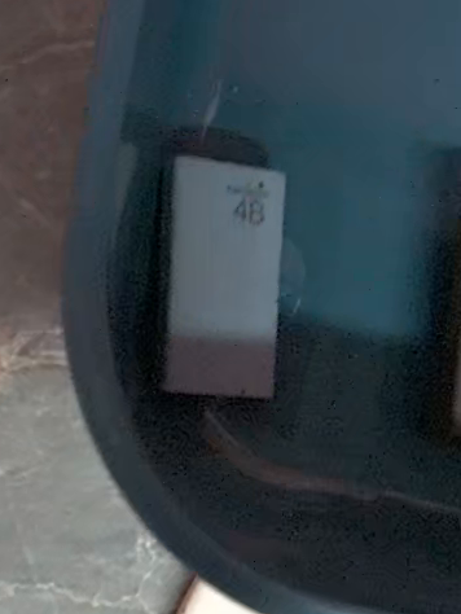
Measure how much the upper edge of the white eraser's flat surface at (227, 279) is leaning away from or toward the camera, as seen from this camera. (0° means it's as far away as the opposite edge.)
away from the camera by 4°
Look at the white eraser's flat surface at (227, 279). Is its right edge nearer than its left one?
no
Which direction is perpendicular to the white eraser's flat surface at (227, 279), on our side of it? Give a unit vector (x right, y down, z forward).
(0.33, -0.04, -0.94)
